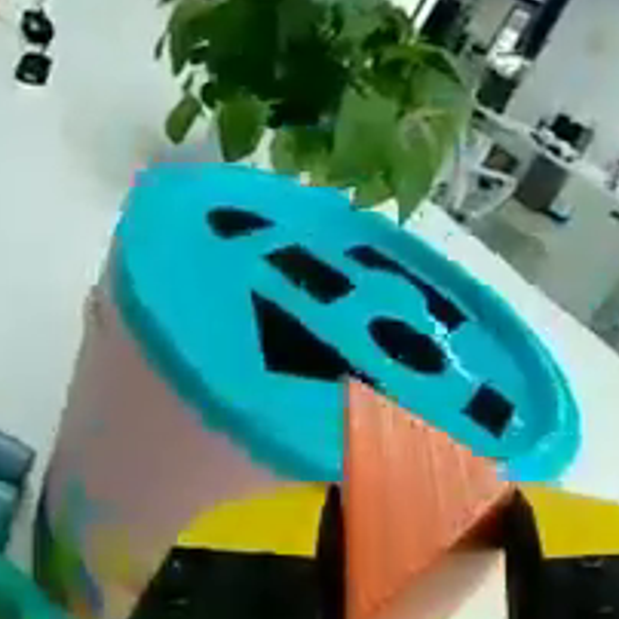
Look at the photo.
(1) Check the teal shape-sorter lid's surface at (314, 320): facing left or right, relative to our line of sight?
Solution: Right.
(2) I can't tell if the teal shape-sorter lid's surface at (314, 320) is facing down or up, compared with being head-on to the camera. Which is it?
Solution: Up.
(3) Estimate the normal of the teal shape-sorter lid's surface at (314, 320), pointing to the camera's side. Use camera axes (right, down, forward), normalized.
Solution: (0.46, -0.76, -0.46)
